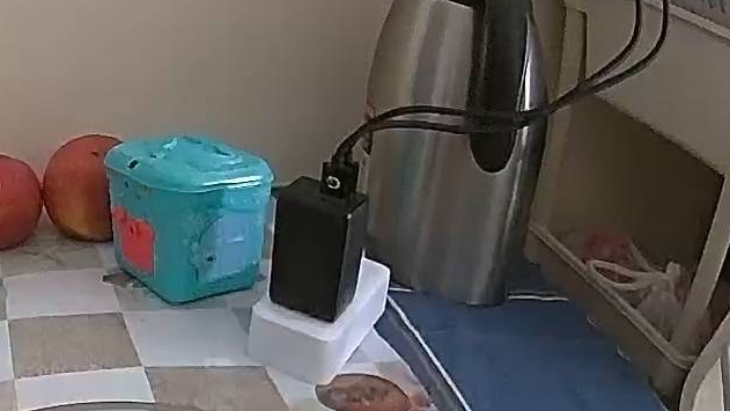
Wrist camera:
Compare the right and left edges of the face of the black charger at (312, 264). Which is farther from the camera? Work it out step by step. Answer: Normal (right, down, forward): [-0.26, 0.30, -0.92]
Result: the left edge
